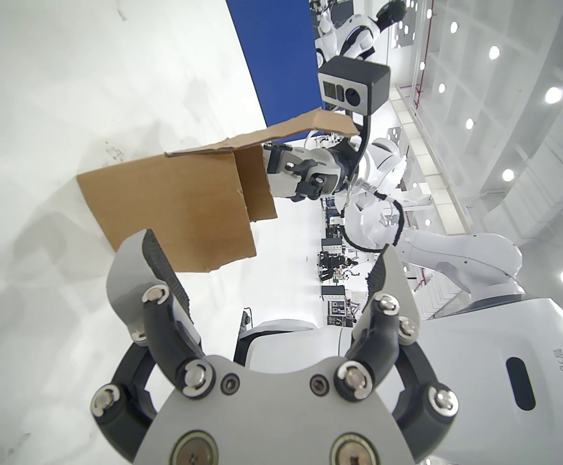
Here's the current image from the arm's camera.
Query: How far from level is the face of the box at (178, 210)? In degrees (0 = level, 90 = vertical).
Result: 72 deg
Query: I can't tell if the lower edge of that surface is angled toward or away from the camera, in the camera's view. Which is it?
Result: Away
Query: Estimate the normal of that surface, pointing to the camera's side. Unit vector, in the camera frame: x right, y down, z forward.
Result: x=0.09, y=0.41, z=-0.91
